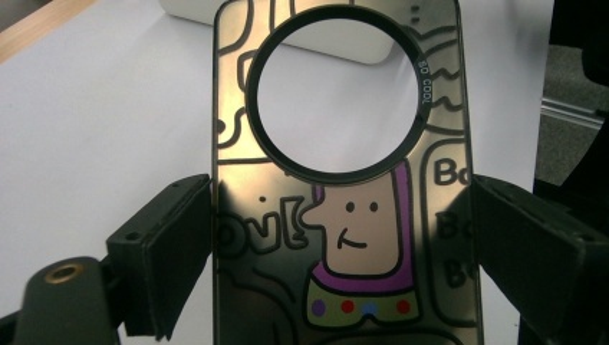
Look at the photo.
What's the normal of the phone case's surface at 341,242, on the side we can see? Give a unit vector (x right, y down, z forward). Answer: x=-0.07, y=-0.09, z=-0.99
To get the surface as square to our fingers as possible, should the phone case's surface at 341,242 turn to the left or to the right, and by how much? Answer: turn it right by 4°
